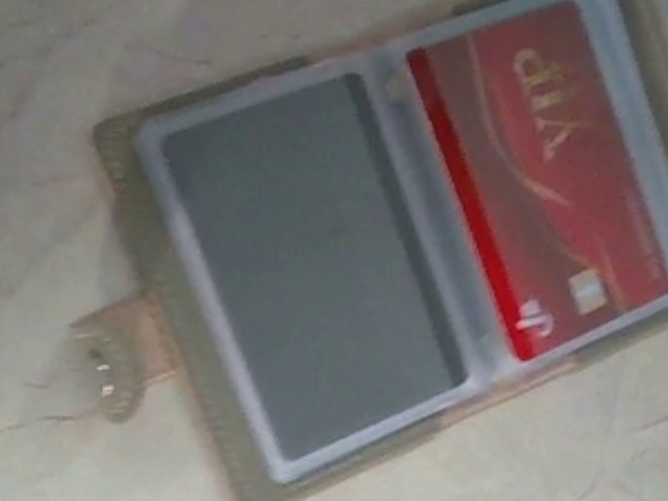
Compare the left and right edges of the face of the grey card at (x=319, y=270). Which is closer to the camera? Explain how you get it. Normal (right, down, forward): x=0.23, y=-0.03, z=-0.97
Result: left
